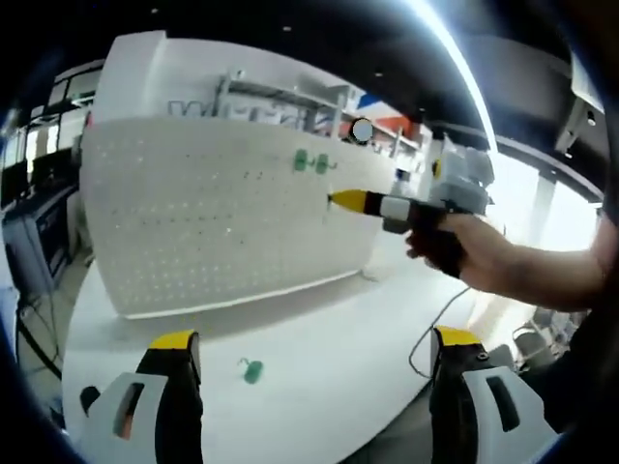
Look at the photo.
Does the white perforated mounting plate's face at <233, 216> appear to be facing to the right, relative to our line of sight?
yes
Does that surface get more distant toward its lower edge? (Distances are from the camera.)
yes
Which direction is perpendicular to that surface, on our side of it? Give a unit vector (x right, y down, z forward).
[0.55, 0.41, -0.73]
